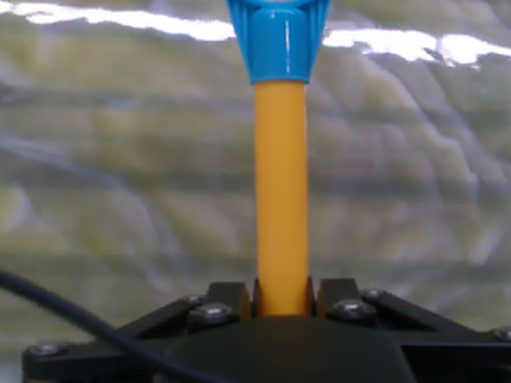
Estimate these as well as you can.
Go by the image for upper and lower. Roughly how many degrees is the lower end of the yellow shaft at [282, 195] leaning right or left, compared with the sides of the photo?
1 degree right.
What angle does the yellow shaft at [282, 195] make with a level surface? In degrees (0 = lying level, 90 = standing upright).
20 degrees.
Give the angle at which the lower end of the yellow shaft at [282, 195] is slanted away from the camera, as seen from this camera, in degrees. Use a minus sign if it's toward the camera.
3
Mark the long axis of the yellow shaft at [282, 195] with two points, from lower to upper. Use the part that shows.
[284, 315] and [280, 81]
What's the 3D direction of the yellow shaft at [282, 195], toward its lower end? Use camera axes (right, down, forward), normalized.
x=0.02, y=1.00, z=0.05
